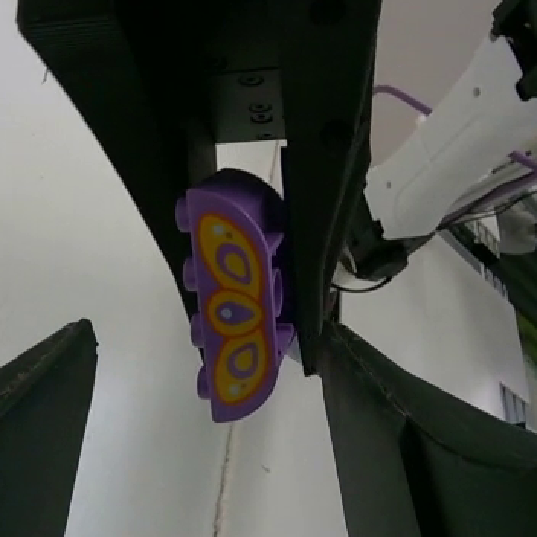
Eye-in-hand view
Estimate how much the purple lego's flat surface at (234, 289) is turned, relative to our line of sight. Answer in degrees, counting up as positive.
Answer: -22
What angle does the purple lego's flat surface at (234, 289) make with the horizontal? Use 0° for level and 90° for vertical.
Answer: 74°
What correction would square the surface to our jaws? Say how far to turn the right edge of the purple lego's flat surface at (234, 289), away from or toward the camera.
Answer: turn it away from the camera by 14°
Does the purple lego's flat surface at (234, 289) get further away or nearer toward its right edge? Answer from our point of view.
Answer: nearer
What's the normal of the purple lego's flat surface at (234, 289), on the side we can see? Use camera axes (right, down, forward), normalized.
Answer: (-0.17, 0.34, -0.93)
